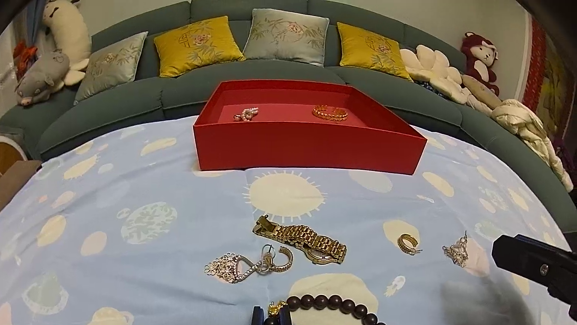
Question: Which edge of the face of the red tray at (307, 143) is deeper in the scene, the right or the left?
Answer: right

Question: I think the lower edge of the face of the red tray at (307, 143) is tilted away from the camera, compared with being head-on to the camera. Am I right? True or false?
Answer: true

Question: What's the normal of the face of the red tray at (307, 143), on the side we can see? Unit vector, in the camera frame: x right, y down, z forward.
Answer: [0.13, 0.52, -0.84]

